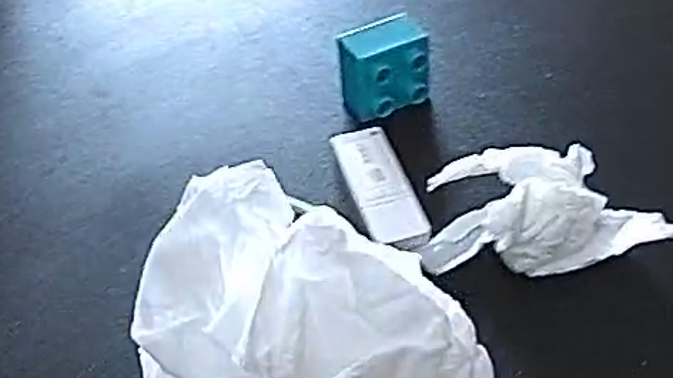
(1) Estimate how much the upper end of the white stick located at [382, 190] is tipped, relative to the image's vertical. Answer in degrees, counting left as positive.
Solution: 28
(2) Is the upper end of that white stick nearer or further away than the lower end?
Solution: further away
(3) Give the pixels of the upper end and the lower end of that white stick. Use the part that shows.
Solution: [349, 127] and [415, 253]
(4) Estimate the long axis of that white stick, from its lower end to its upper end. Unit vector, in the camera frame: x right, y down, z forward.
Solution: (-0.32, -0.66, 0.68)
